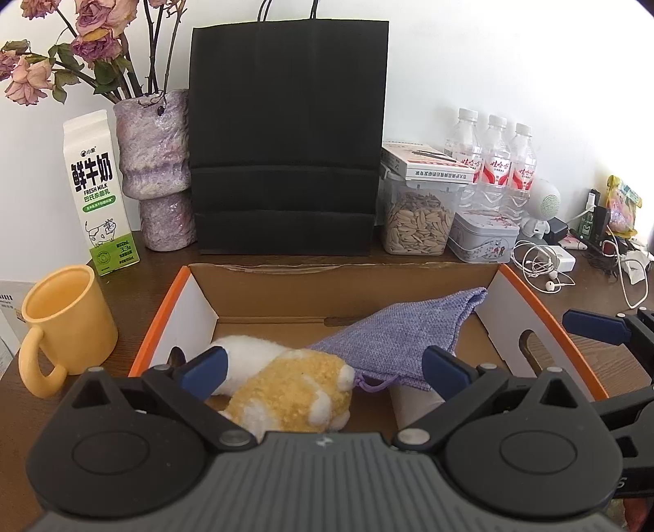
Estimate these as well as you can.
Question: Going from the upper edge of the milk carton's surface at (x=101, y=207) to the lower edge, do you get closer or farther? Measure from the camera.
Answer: farther

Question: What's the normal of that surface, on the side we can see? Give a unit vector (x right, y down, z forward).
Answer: [0.64, 0.41, -0.65]

